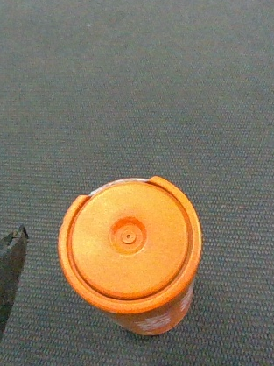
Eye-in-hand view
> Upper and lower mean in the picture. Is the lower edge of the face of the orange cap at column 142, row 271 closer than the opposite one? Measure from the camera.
Yes
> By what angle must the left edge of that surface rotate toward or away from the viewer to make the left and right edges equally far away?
Turn it toward the viewer by 3°
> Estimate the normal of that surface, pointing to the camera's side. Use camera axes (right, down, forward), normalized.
(-0.07, -0.46, -0.89)
